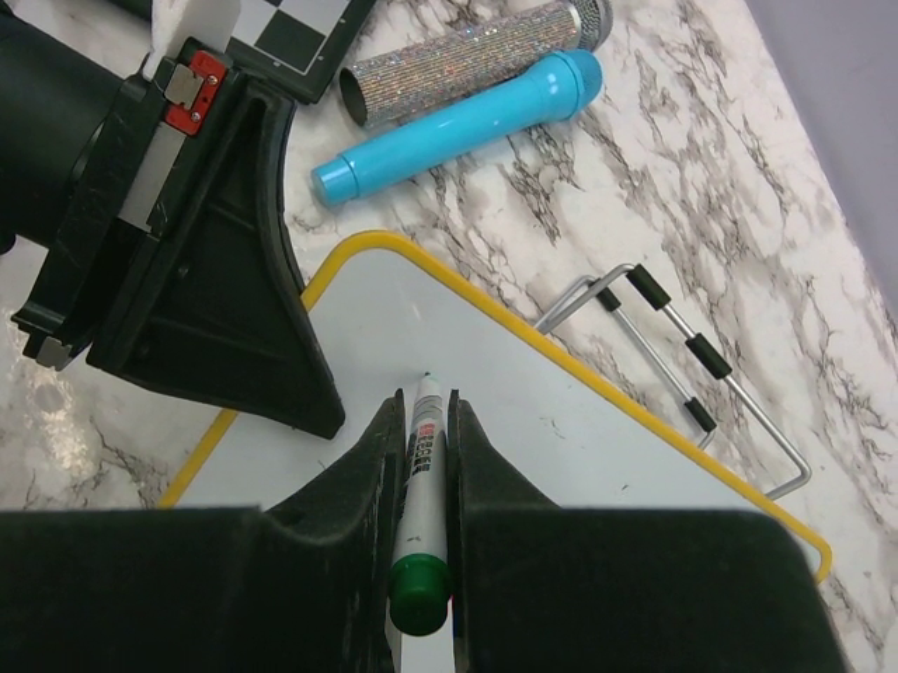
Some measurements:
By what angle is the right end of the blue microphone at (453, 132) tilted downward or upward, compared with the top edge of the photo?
24 degrees up
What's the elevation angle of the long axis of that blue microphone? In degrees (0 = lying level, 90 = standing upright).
5 degrees
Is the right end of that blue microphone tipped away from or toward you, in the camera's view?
away
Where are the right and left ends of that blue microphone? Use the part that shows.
(600, 68) and (316, 193)
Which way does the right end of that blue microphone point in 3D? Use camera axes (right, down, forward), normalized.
(0.82, -0.48, 0.30)
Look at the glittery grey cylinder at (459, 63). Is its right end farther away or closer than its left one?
farther away
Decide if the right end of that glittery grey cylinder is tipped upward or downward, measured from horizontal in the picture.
up
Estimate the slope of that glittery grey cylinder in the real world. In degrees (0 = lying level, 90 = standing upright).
2 degrees
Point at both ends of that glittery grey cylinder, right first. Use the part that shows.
(580, 19) and (345, 106)
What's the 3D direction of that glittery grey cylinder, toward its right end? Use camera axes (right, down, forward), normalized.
(0.81, -0.48, 0.35)
